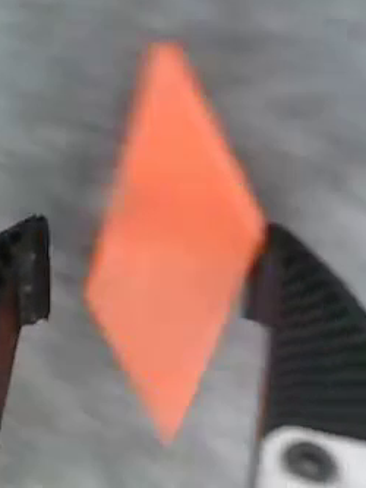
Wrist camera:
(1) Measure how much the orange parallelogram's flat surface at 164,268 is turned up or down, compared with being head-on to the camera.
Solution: 31 degrees down
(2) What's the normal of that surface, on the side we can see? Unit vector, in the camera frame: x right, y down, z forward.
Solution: [0.01, 0.49, -0.87]
